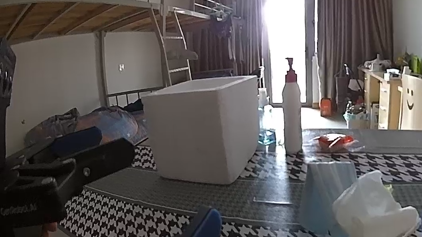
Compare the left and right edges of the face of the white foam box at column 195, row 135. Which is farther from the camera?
Left.

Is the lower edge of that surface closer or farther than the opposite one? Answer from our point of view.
Farther.

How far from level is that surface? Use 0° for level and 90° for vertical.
89 degrees.

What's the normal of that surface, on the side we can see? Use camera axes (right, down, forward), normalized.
(-0.46, 0.28, -0.84)

